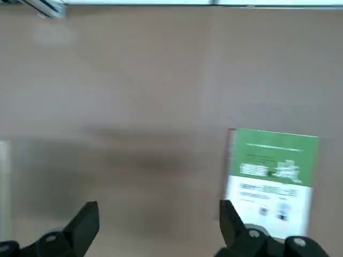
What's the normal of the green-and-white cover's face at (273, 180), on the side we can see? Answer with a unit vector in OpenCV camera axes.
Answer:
(-0.19, 0.04, -0.98)
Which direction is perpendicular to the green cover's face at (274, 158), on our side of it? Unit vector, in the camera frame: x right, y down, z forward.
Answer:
(-0.19, 0.04, -0.98)
